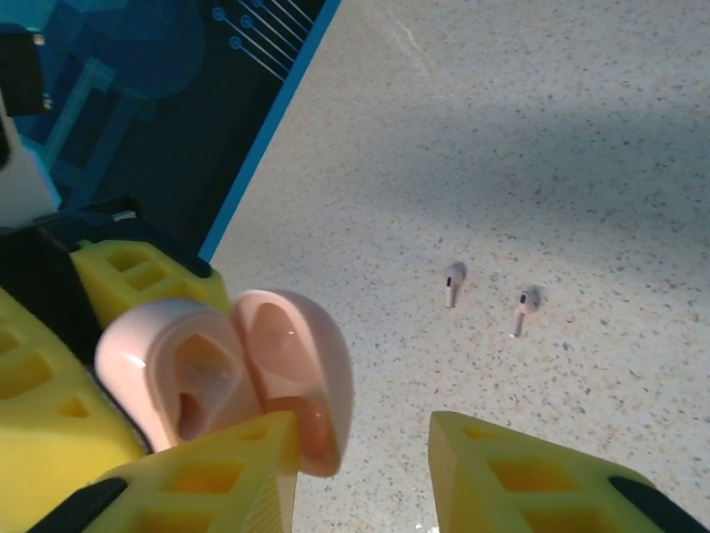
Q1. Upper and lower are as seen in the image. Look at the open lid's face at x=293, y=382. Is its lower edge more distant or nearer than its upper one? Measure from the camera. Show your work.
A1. Normal (right, down, forward): [-0.49, 0.14, -0.86]
Result: More distant

